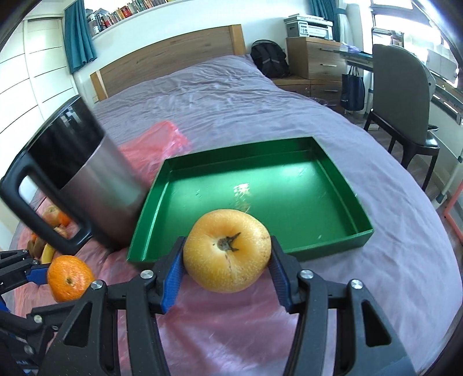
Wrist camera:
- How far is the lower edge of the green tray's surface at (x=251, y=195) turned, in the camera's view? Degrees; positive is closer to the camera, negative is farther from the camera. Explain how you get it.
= Normal (right, down, forward): x=-0.16, y=-0.71, z=-0.69
Result: 43
